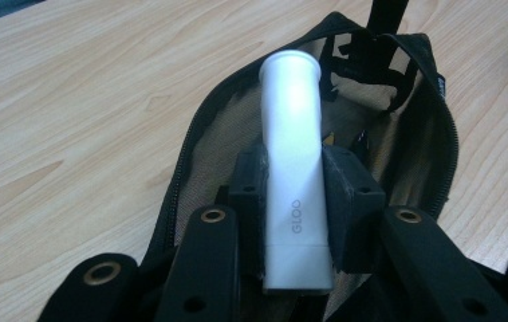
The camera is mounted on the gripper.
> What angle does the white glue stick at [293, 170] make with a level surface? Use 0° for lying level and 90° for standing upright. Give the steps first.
Ends: upper [289, 50]; lower [298, 293]
Axis, lower to upper (right, down, forward): [0.01, -0.93, 0.36]
Up: [-0.06, -0.51, -0.86]
Result: 9 deg.
